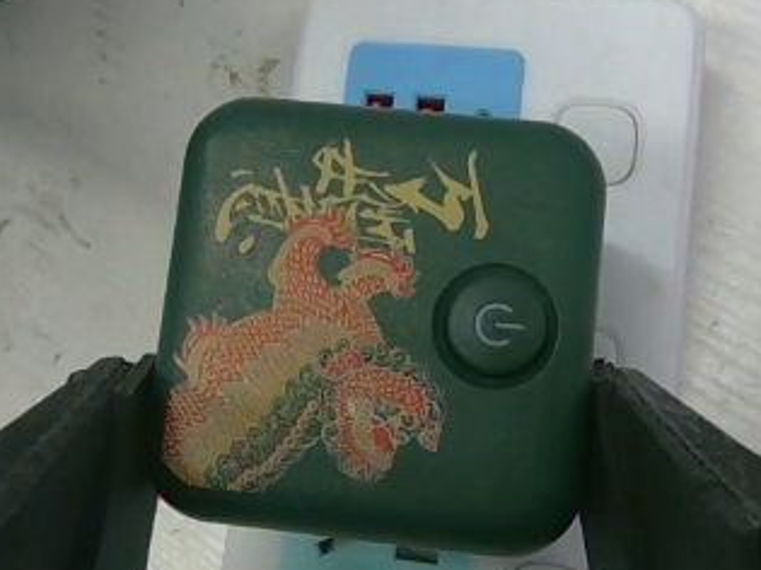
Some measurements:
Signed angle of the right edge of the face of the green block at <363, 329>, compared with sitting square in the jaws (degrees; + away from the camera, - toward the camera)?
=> -4
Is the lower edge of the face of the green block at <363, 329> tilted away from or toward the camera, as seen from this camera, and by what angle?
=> 5° toward the camera
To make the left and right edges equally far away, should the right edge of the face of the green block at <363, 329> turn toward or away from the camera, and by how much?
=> turn it 5° away from the camera
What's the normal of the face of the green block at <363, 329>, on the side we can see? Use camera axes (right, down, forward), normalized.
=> (-0.08, -0.13, -0.99)
